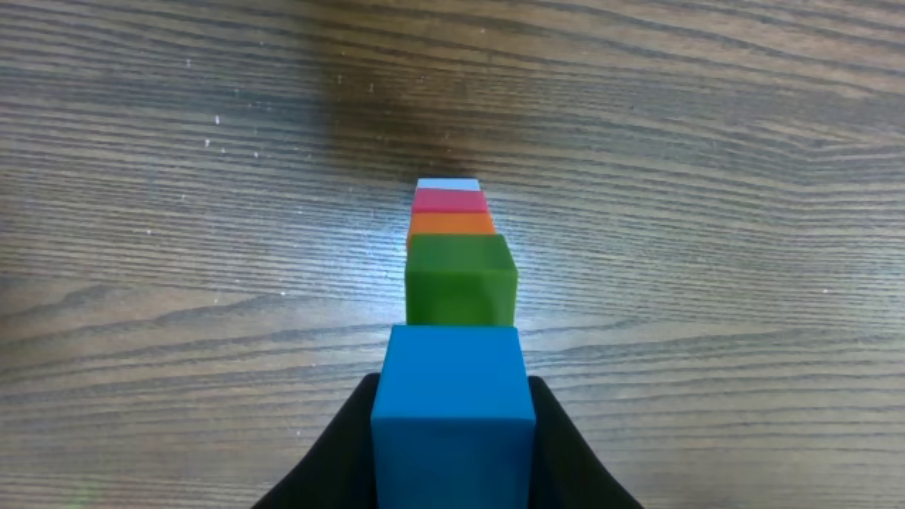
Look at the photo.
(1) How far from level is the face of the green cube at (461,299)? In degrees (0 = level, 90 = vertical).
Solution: 7 deg.
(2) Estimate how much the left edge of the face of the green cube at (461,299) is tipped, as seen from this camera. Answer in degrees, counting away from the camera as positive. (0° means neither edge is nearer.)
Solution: 2
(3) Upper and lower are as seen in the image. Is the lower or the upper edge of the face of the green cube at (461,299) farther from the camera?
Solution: The lower edge.
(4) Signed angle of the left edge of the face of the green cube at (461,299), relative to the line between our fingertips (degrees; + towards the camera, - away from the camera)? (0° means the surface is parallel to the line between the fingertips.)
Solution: 2
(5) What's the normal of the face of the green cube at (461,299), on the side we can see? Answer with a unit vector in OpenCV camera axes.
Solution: [-0.05, 0.24, -0.97]
